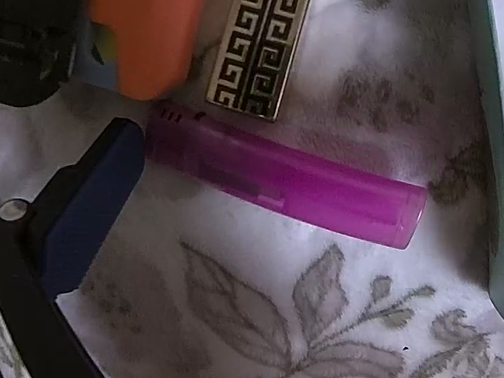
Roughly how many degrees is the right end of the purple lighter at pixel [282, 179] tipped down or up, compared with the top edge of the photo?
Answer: Down by 21 deg
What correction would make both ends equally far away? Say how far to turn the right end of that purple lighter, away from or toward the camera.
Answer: Turn it away from the camera by 5 deg
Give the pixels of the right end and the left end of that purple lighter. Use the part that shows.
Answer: [420, 223] and [148, 121]
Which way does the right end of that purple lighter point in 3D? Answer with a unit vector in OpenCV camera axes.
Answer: (0.92, 0.37, -0.13)
